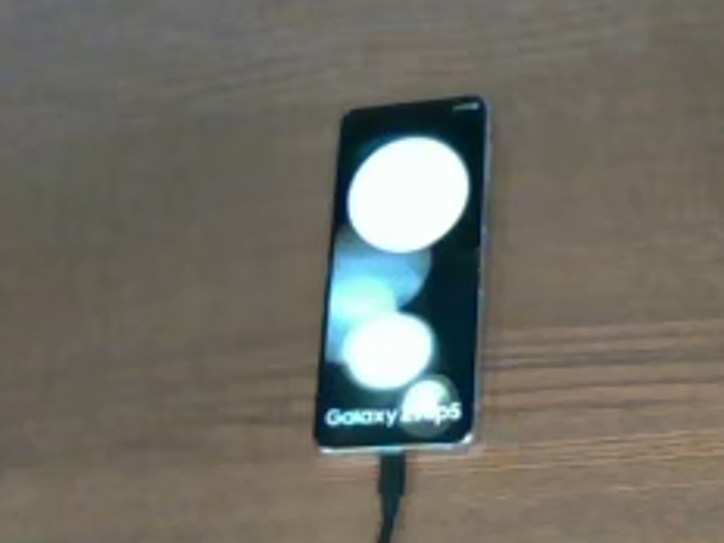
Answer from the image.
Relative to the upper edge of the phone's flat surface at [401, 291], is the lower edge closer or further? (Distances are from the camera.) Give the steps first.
Normal (right, down, forward): x=-0.39, y=-0.44, z=-0.81
Result: Closer
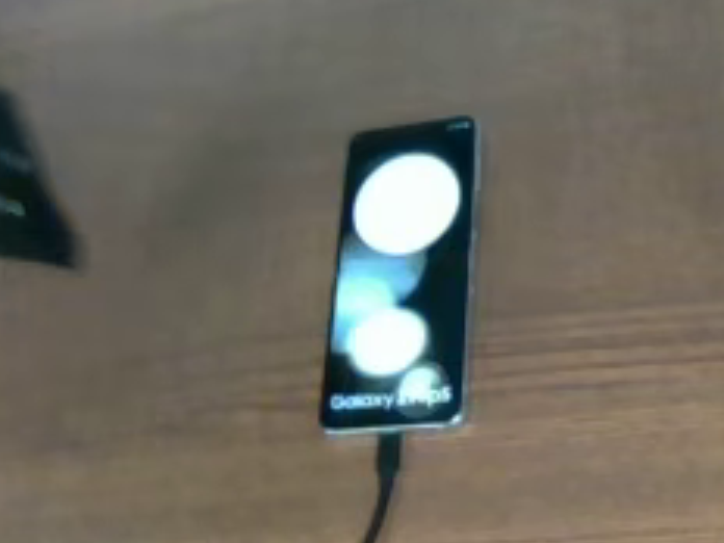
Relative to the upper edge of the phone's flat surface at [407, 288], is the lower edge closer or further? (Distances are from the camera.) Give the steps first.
Normal (right, down, forward): x=-0.42, y=-0.45, z=-0.79
Result: Closer
